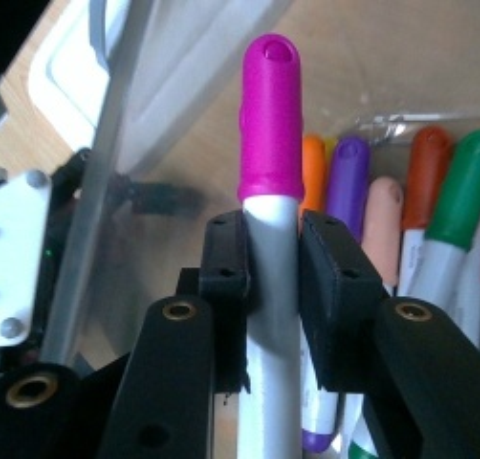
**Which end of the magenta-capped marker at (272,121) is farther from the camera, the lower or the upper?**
the upper end

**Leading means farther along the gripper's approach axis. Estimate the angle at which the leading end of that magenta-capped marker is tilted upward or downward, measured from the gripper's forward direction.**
63° upward

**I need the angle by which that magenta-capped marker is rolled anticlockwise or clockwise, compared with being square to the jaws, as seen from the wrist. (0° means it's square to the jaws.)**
1° clockwise

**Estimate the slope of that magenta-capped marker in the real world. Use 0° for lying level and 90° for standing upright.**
3°

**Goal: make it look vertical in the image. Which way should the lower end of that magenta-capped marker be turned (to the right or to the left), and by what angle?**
0°

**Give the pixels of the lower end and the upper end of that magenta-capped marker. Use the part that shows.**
(272,201) and (272,33)

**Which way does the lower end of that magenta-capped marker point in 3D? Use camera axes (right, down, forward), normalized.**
x=-0.01, y=0.99, z=-0.15

